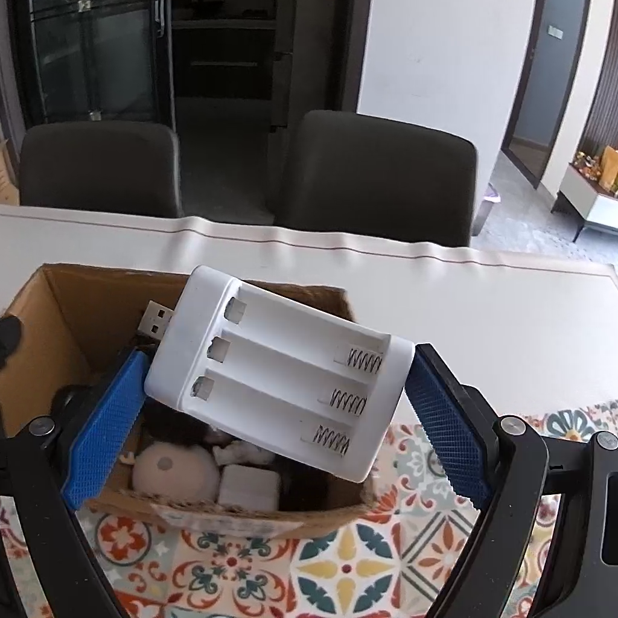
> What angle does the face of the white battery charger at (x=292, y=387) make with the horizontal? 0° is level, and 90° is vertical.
33 degrees
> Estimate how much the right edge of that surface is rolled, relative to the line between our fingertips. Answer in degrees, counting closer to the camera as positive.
5
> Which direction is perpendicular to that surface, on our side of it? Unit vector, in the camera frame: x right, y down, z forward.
(0.00, -0.17, -0.99)
